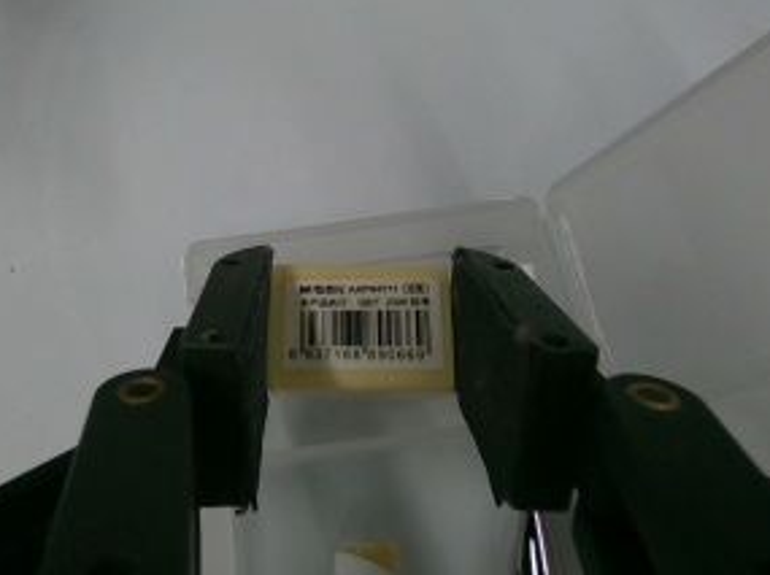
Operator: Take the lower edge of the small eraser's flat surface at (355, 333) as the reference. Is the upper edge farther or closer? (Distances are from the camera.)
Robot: Farther.
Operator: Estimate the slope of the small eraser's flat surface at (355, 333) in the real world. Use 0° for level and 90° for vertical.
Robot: 4°.
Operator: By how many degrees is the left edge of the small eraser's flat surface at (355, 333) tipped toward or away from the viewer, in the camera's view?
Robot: 0°.
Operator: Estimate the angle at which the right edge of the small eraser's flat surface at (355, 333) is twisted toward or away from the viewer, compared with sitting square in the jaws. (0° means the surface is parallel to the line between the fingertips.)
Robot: 5° toward.
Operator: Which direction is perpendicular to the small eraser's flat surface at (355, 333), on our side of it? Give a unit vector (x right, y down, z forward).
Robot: [0.05, -0.26, -0.96]
